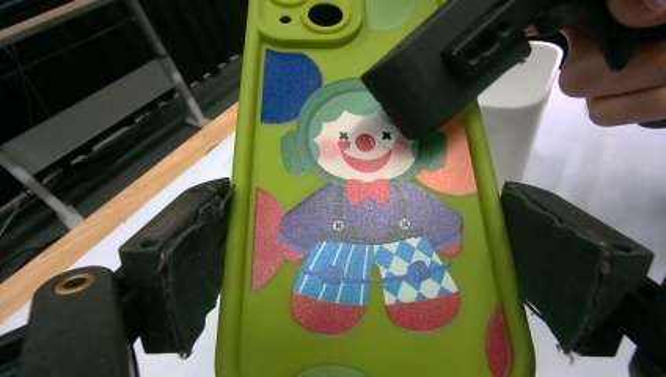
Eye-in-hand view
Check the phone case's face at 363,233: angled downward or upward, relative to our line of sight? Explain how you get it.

Normal (right, down, forward): (0.04, -0.37, -0.93)
Result: up

